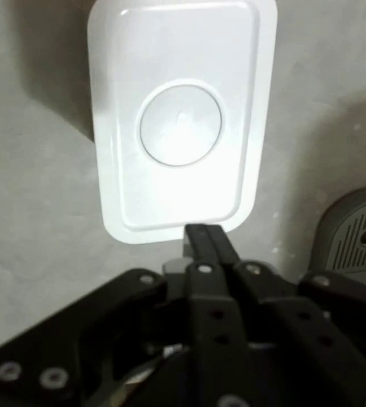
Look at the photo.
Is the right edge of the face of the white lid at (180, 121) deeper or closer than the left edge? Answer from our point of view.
deeper

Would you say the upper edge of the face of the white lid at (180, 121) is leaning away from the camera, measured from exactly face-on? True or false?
false

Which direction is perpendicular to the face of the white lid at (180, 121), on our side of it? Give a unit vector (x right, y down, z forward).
[0.27, 0.48, -0.84]

